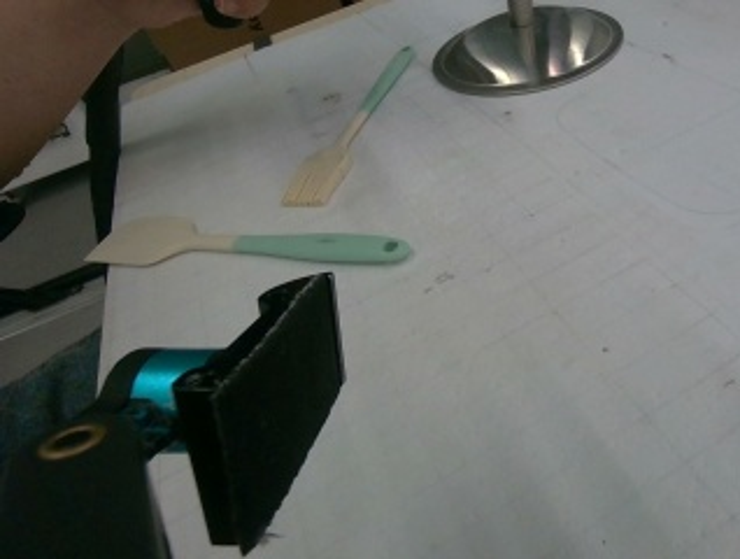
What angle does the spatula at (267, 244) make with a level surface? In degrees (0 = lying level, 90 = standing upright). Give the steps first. Ends: right (410, 252); left (87, 234)
Axis, left to right (right, down, forward): (0.83, 0.07, -0.56)
Up: (-0.34, -0.67, -0.66)
Result: 2°
